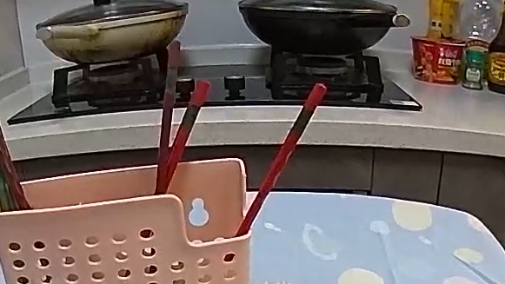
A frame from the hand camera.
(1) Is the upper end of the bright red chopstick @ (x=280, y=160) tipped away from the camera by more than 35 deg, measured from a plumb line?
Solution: No
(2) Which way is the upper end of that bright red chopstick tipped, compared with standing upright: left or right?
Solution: Right
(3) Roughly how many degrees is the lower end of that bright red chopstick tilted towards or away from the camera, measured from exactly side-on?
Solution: Away from the camera by 5 deg
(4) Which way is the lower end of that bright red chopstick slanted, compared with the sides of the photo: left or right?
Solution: Left
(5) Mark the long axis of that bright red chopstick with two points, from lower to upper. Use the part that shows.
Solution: (x=238, y=237) and (x=323, y=83)
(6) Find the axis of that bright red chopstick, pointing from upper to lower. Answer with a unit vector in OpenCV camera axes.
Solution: x=-0.46, y=0.88, z=0.09
